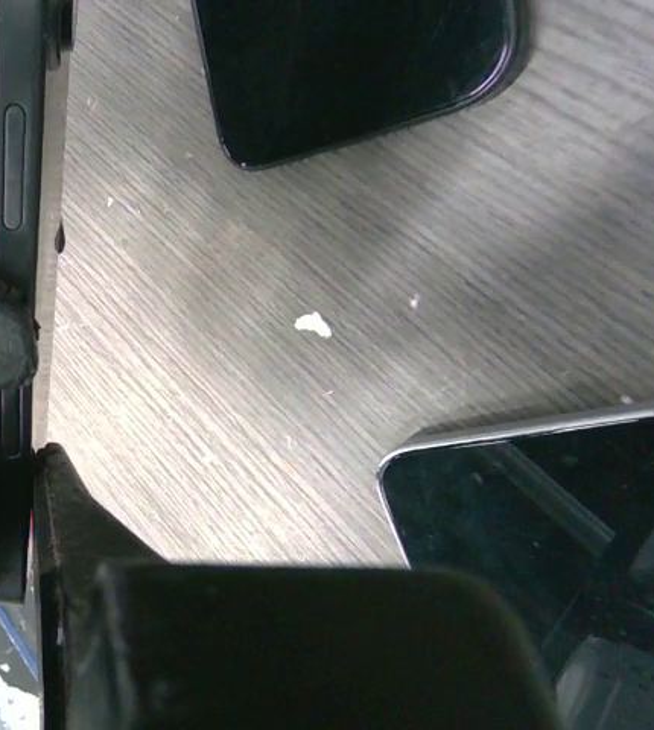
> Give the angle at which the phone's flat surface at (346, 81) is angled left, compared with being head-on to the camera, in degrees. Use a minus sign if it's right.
26
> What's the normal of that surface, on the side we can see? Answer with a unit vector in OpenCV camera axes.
(-0.46, 0.26, -0.85)
